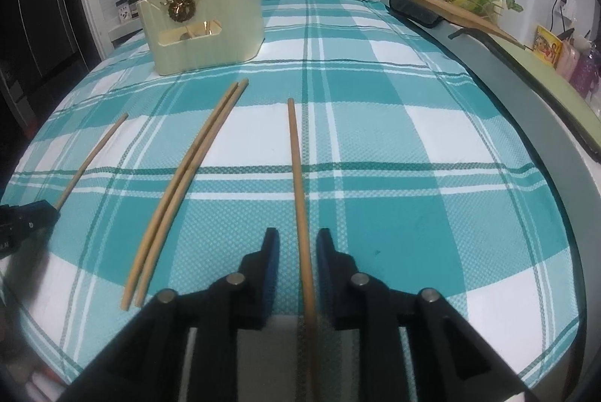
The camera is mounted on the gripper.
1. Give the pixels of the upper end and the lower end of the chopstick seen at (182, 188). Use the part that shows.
(247, 79) and (136, 306)
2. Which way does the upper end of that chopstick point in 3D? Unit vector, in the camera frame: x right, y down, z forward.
[0.16, -0.85, 0.51]
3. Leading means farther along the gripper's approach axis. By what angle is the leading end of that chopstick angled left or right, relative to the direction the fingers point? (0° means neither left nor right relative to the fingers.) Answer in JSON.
{"direction": "right", "degrees": 12}
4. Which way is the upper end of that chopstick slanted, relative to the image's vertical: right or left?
right
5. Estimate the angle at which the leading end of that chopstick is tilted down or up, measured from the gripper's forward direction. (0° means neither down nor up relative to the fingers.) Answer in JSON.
{"direction": "up", "degrees": 37}
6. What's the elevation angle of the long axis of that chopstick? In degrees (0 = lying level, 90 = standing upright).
1 deg
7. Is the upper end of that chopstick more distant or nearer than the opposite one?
more distant
